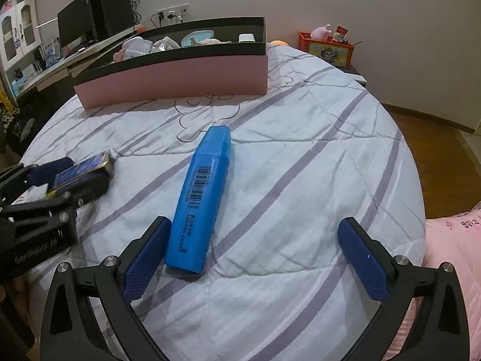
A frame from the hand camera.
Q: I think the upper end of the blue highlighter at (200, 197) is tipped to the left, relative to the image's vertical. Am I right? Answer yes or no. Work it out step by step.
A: Ends: upper (222, 125); lower (183, 269)
Result: No
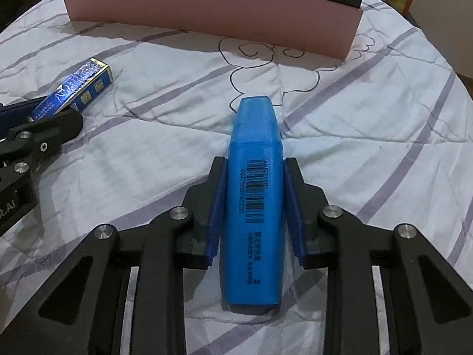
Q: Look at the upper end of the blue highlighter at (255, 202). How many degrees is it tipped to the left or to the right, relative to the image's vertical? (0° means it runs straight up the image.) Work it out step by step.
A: Ends: upper (256, 96); lower (254, 305)
Result: 1° right
